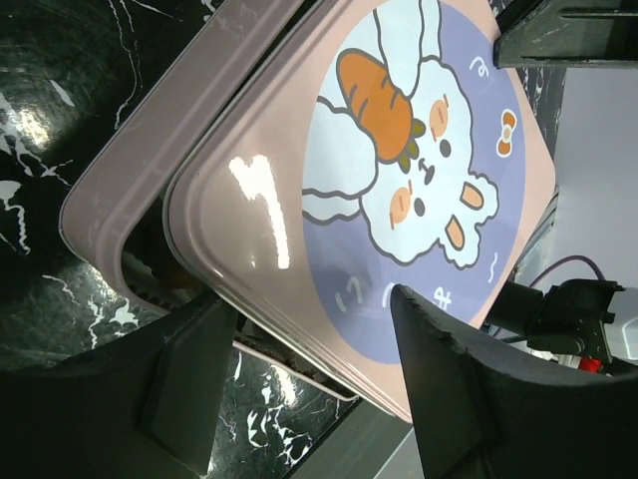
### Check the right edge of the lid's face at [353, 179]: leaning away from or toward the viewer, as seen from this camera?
away from the viewer

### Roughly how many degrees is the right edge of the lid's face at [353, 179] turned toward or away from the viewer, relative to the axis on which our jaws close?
away from the viewer by 41 degrees

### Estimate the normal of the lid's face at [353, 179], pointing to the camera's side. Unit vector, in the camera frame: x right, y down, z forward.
(0.66, 0.12, -0.75)

